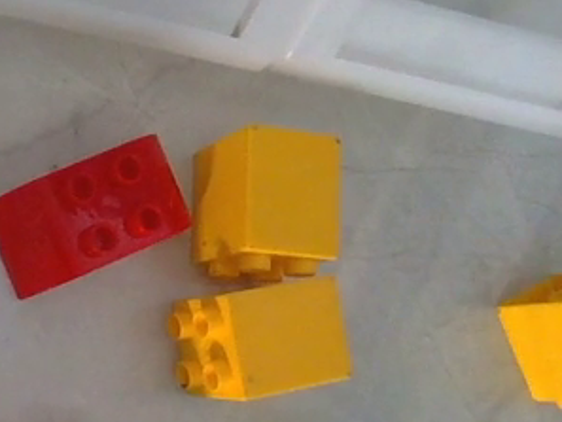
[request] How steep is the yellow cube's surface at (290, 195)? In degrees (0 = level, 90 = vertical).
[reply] 1°
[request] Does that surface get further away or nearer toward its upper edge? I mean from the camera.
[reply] further away
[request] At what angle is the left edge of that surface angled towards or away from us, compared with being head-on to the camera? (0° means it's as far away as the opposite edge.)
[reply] towards by 37°
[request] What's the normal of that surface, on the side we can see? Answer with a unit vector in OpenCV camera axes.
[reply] [0.58, -0.19, -0.79]
